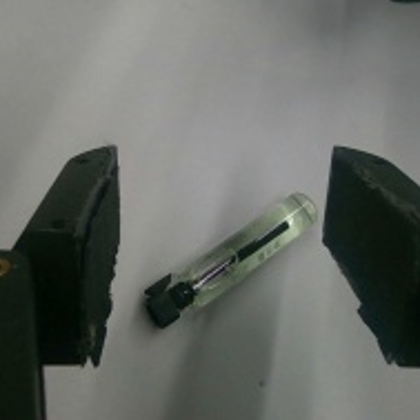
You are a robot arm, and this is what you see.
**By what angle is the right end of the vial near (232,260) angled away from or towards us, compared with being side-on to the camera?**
away by 25 degrees

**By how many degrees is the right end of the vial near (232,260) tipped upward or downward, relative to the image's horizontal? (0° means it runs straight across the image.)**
up by 34 degrees

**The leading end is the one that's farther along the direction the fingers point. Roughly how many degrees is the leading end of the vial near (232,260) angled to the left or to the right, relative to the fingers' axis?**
right by 57 degrees

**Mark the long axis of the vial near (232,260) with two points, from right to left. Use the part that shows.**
(313,204) and (150,316)

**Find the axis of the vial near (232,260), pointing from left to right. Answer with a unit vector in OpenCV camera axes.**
(0.78, -0.47, 0.41)

